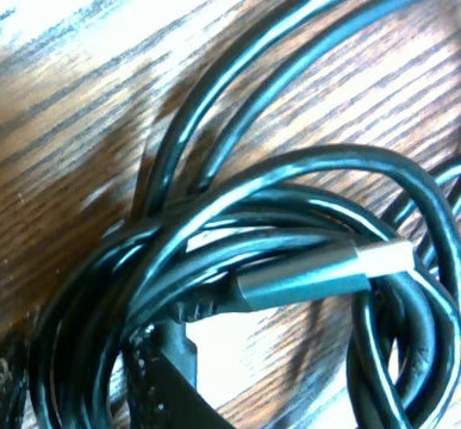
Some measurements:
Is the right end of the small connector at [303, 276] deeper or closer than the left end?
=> Deeper.
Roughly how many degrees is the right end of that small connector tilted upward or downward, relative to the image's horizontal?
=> 14° upward.
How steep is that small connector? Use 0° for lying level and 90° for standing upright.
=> 12°.
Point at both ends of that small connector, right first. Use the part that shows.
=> [414, 249] and [213, 299]
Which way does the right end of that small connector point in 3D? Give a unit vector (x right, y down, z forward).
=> [0.94, -0.28, 0.20]
